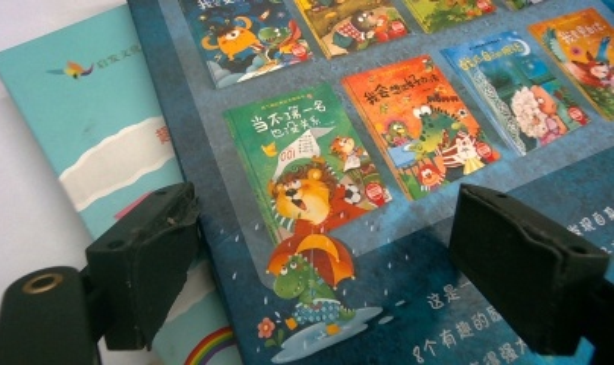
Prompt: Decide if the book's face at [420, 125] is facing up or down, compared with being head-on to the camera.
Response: Up.

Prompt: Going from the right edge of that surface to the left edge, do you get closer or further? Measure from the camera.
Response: Closer.

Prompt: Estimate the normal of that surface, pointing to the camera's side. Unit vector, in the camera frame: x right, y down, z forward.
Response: [0.12, -0.38, -0.92]

